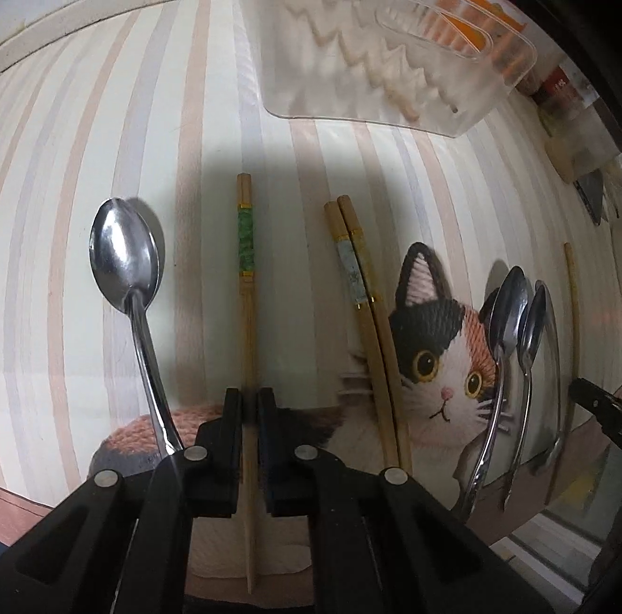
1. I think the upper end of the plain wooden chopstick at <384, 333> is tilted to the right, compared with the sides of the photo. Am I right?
no
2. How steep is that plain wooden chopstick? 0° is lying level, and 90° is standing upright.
0 deg
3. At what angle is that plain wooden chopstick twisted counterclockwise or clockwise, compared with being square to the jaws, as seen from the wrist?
15 deg CCW
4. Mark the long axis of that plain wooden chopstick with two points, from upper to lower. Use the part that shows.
<340, 196> and <405, 475>
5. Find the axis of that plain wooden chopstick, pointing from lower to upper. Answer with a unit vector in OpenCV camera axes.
(-0.26, -0.96, 0.06)
